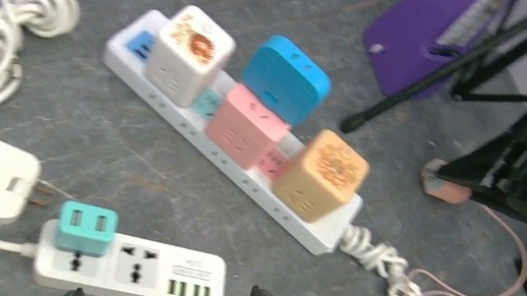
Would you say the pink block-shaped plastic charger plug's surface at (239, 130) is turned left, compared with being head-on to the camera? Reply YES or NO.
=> YES
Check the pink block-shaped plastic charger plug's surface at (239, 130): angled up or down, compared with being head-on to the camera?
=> down
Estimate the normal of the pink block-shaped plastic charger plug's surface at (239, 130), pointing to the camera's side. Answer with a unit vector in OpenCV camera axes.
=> x=-0.50, y=0.58, z=-0.64
